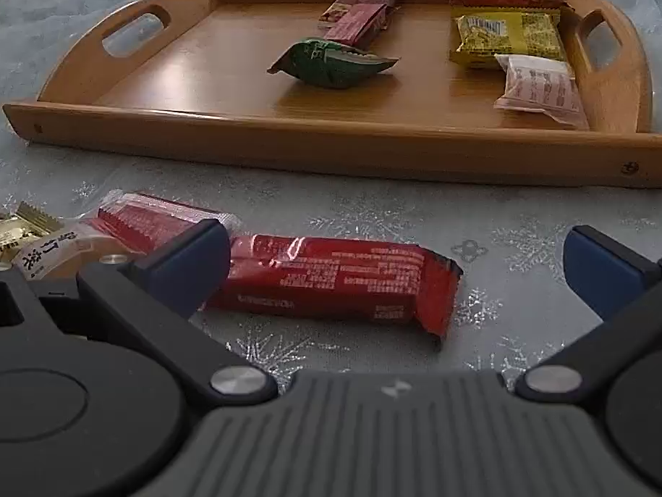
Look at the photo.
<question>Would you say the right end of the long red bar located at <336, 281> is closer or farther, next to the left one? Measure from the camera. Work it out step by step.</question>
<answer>Ends: right <460, 290>; left <213, 266>
Axis, left to right (right, down, forward): x=0.97, y=0.08, z=-0.25
Result: Closer.</answer>
